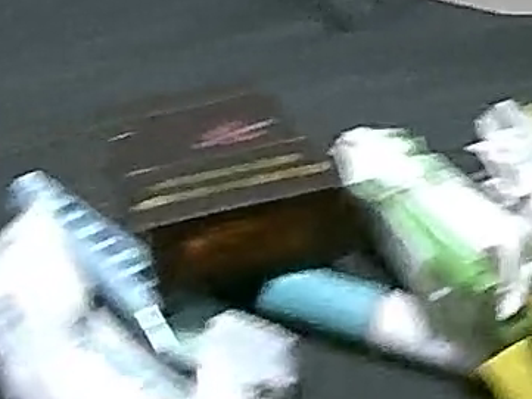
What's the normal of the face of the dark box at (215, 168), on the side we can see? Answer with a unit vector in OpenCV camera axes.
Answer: [-0.09, -0.87, -0.48]
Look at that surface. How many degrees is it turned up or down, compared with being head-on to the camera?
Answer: 63 degrees up.
